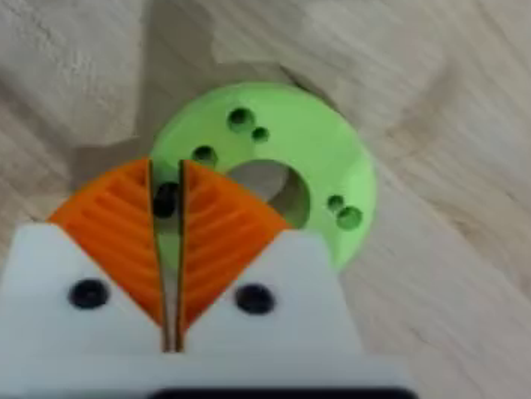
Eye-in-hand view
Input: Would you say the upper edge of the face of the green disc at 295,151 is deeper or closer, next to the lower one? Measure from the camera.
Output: Closer
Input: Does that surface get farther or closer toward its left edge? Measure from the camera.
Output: Closer
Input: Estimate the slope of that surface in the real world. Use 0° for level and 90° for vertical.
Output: 1 deg
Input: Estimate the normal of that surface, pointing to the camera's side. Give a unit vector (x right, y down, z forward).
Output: [0.20, 0.40, -0.89]
